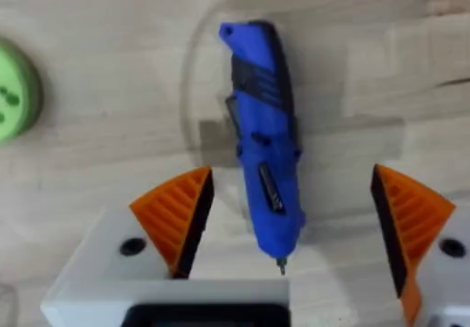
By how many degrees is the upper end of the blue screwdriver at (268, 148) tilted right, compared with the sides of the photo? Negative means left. -7
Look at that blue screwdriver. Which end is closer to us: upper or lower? upper
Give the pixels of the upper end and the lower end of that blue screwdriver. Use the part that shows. (252, 19) and (283, 274)
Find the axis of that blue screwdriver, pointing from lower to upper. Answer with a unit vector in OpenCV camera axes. x=-0.14, y=-0.96, z=-0.23
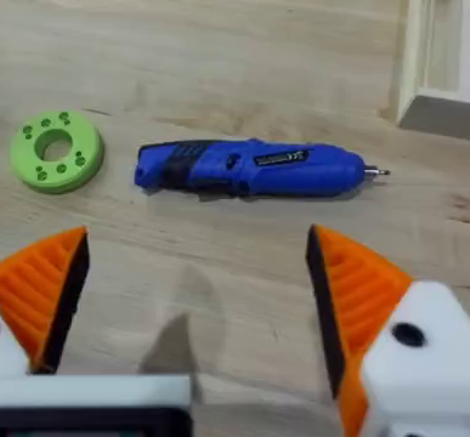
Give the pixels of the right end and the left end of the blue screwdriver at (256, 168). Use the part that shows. (389, 171) and (135, 165)
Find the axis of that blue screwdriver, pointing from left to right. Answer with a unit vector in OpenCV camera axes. x=1.00, y=0.04, z=-0.03
